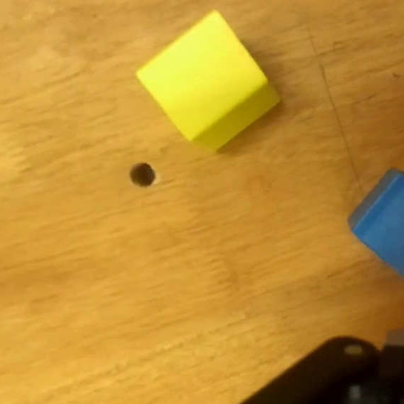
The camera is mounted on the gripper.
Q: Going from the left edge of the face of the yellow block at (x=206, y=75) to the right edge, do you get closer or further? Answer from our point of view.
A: closer
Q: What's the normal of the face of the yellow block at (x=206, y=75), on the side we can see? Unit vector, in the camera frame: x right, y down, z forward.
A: x=-0.21, y=0.12, z=-0.97
